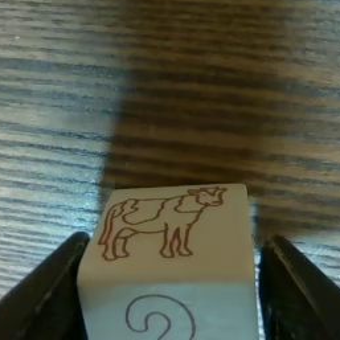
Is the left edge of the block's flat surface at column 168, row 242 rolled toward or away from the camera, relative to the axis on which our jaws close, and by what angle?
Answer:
7° away
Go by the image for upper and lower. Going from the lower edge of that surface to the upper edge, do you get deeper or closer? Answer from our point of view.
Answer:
Deeper
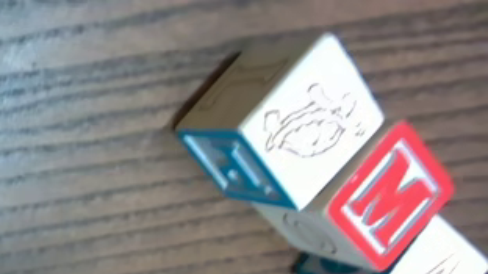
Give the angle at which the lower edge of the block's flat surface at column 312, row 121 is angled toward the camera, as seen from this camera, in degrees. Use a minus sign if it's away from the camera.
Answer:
-3
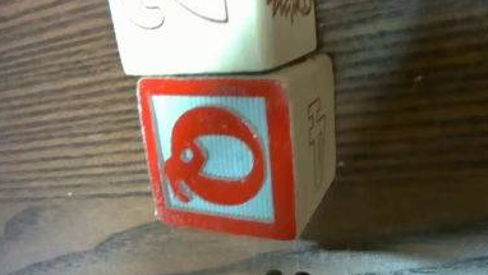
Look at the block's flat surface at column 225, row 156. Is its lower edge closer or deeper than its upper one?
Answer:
Deeper
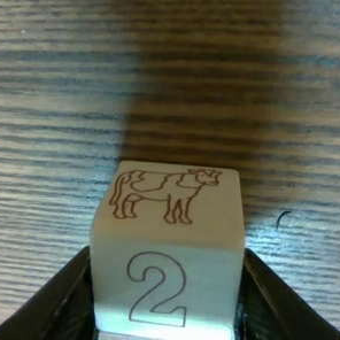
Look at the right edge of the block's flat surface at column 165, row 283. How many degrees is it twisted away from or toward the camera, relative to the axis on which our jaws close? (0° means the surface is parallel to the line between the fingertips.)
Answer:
6° toward
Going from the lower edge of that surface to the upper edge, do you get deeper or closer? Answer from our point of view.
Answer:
Closer
